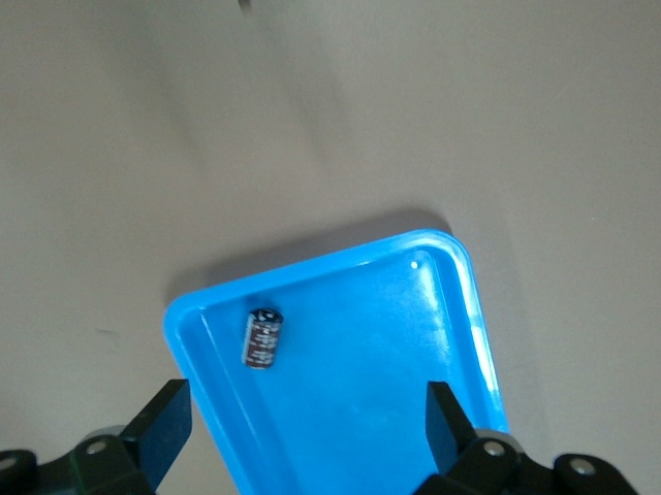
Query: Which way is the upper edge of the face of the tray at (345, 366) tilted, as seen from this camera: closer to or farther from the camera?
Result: closer
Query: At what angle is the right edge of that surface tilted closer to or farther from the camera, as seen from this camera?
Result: closer by 2 degrees
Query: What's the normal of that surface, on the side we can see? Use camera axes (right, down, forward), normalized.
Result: [-0.06, 0.27, -0.96]
